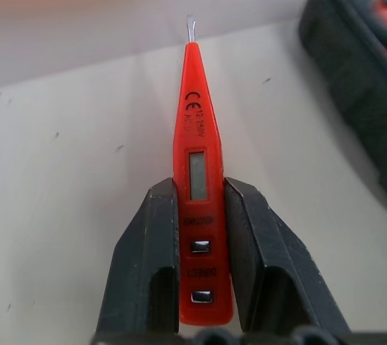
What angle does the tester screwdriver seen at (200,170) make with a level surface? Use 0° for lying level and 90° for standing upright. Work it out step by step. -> Ends: upper (190,15); lower (209,325)
Axis, lower to upper (right, down, forward): x=-0.05, y=-0.91, z=0.41
Up: x=0.05, y=-0.43, z=-0.90
Result: 1°
